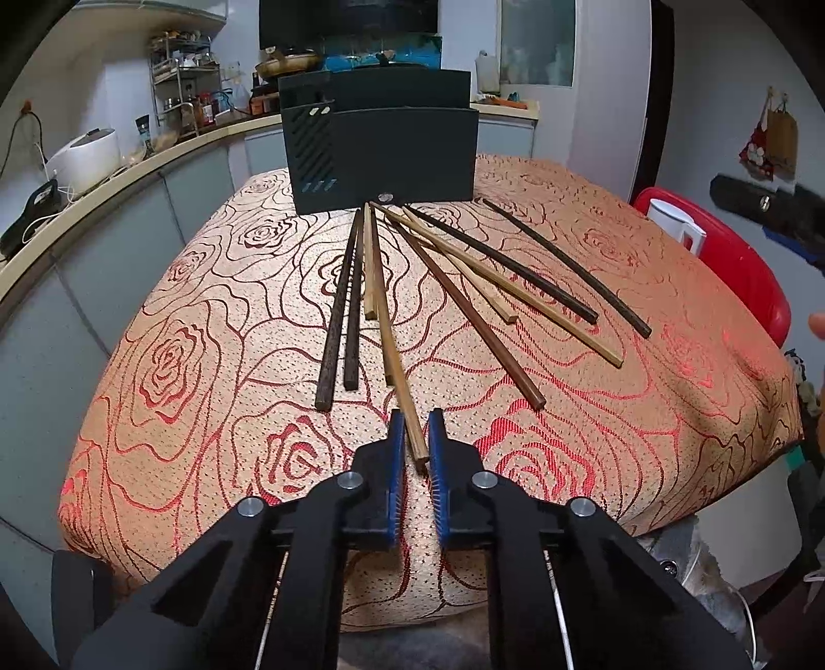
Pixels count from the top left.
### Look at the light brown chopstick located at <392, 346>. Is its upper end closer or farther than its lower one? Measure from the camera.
farther

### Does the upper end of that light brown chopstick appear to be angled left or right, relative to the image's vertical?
left

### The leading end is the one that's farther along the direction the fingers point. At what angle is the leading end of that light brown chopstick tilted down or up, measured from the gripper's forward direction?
up by 29 degrees

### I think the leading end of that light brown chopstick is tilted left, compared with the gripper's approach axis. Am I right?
yes

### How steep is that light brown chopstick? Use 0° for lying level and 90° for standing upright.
0 degrees

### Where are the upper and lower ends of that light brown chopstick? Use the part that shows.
<367, 221> and <419, 470>

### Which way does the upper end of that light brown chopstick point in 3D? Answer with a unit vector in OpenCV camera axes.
(-0.19, -0.67, 0.72)

